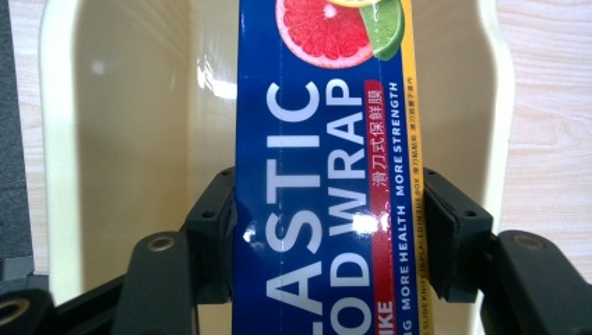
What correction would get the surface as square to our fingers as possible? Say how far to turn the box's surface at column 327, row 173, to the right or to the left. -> Turn it 4 degrees left
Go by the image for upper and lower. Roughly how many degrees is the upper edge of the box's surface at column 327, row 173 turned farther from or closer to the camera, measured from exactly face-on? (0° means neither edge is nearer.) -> 7 degrees farther
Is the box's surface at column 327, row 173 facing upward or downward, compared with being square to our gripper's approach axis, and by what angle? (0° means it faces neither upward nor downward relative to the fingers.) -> 26 degrees up
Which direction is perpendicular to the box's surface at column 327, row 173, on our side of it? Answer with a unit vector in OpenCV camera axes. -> x=0.06, y=-0.14, z=-0.99
